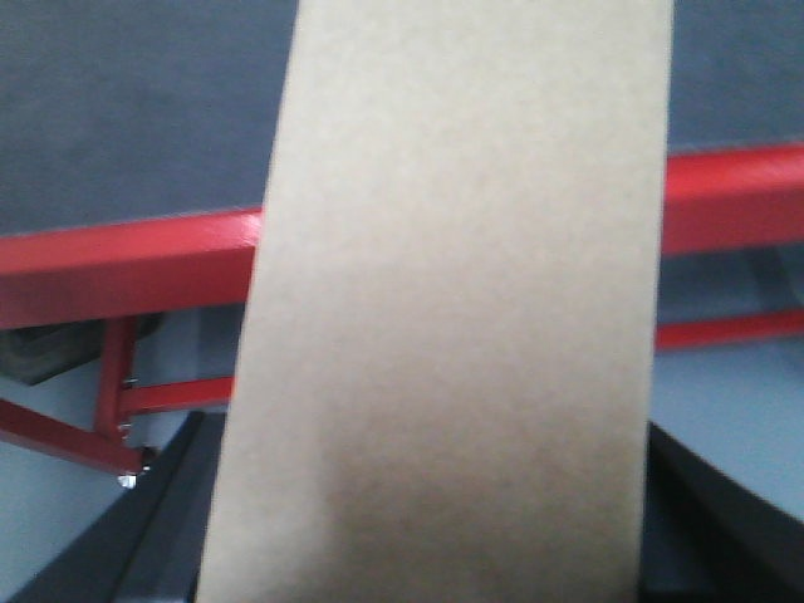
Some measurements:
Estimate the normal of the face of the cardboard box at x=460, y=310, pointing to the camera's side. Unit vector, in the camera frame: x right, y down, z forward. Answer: (-0.10, -0.16, -0.98)
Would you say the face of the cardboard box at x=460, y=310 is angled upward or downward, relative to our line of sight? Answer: Up.
